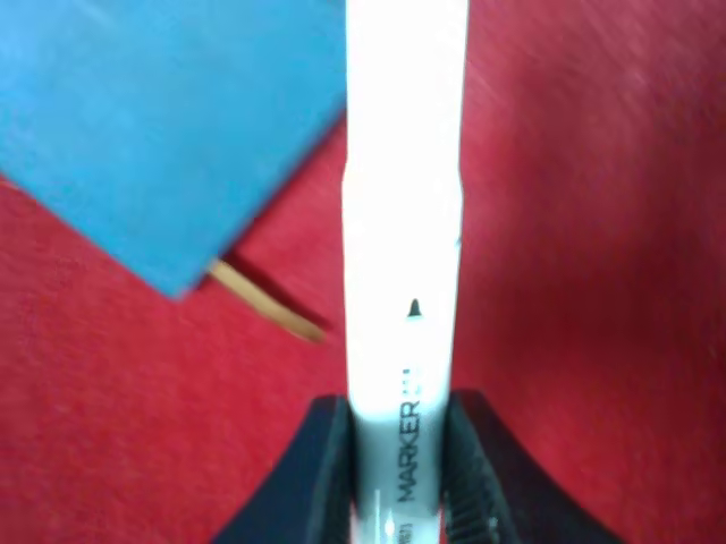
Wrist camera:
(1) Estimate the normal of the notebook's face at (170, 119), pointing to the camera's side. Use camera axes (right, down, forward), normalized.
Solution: [0.06, 0.32, -0.95]
